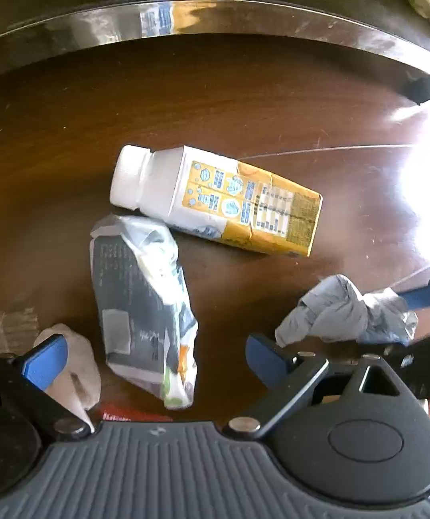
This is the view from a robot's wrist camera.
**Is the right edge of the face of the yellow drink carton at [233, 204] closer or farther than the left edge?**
farther

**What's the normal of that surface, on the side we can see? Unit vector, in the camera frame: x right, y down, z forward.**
(0.29, 0.05, -0.95)

